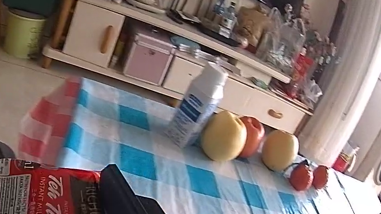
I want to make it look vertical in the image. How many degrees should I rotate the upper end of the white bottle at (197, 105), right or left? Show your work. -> Ends: upper (218, 66); lower (174, 143)
Result: Turn it left by 30 degrees.
